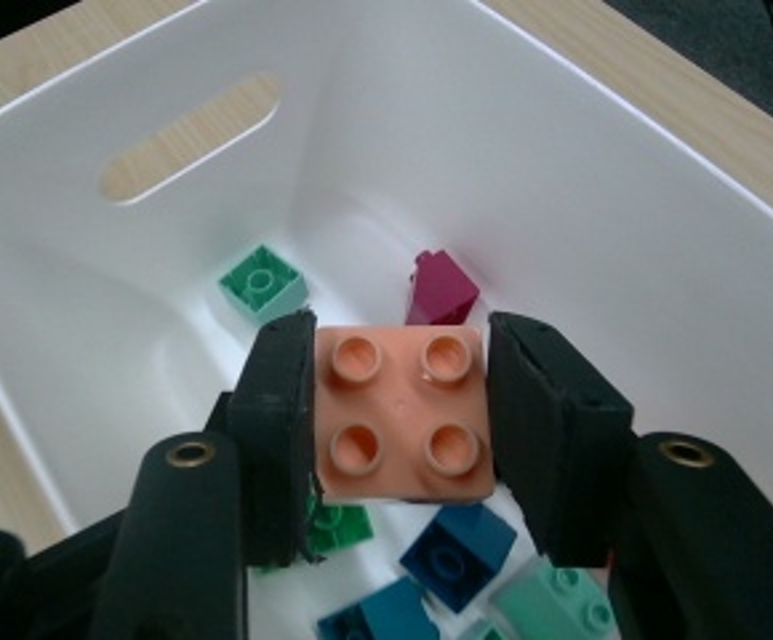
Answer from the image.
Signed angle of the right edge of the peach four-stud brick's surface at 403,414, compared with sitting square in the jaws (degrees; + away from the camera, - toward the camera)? 1
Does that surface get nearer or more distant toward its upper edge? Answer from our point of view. more distant
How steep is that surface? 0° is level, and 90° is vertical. 4°
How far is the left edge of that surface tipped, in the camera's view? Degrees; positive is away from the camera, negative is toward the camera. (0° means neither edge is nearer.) -6
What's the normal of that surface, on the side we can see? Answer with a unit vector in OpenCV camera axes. [0.08, -0.37, -0.92]
